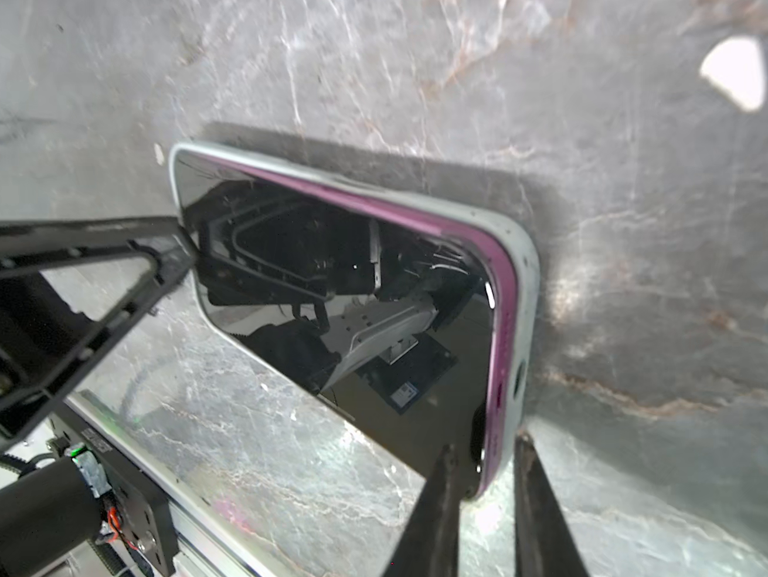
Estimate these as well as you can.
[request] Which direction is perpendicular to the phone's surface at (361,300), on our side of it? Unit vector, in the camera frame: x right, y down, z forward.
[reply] (-0.68, 0.34, -0.64)
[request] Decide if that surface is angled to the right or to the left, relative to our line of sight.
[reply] Left
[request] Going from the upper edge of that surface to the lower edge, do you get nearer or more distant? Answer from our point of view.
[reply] More distant
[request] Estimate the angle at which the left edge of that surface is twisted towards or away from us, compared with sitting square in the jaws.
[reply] Away by 31 degrees
